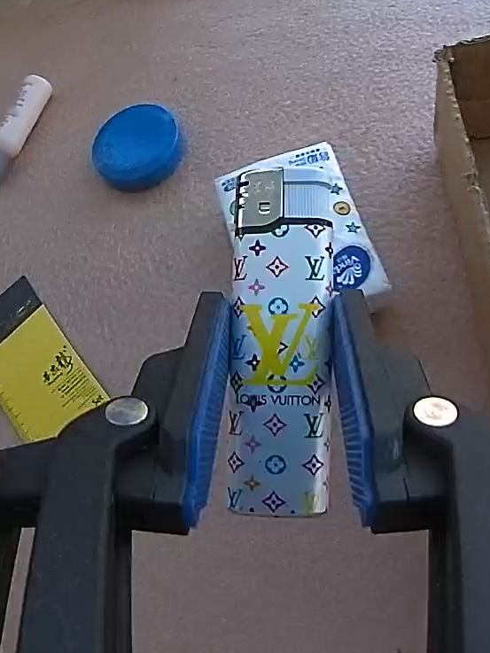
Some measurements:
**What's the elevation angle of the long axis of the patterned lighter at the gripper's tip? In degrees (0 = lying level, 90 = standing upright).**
12°

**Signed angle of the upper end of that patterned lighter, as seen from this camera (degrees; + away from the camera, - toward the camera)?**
3

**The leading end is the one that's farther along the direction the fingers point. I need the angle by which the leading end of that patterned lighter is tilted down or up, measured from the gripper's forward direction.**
54° up

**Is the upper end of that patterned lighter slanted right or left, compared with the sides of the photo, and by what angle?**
0°

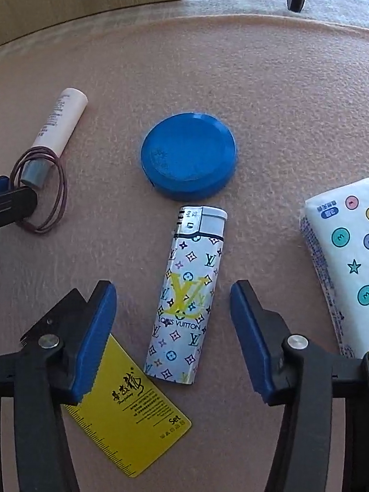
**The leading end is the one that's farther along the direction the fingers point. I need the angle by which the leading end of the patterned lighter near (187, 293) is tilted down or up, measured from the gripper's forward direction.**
57° up

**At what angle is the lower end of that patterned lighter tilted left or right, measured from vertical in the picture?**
12° left

